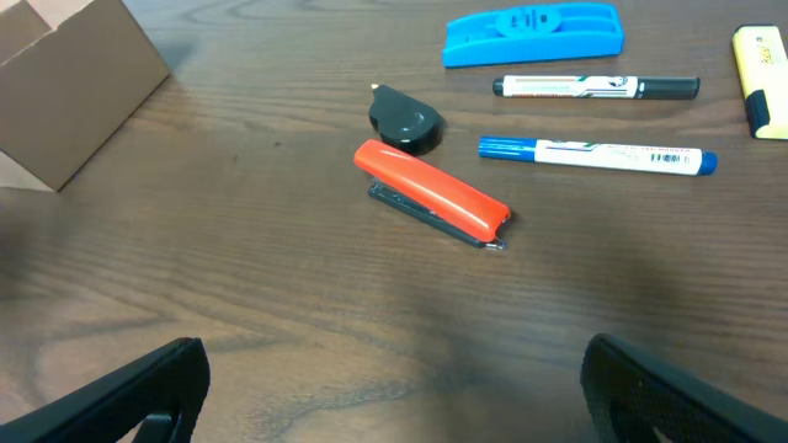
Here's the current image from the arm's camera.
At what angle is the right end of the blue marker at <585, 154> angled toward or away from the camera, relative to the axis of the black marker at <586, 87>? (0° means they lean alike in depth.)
2 degrees toward.

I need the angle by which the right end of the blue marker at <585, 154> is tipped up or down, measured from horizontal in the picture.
5 degrees down.

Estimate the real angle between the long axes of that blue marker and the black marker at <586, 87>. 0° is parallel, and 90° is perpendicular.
2 degrees.

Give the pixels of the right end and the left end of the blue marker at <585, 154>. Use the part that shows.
<717, 165> and <479, 146>

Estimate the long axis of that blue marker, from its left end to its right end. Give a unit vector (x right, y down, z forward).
[0.93, 0.14, -0.35]

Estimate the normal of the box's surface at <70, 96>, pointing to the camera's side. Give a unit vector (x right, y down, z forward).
[0.96, 0.15, -0.25]

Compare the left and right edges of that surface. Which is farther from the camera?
Right.

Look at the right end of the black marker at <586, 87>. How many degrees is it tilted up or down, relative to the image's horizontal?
1 degree down.

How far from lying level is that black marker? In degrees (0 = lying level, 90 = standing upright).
0 degrees.

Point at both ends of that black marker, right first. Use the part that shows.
<699, 88> and <493, 86>

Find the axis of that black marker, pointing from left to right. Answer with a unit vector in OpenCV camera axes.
[0.94, 0.12, -0.32]

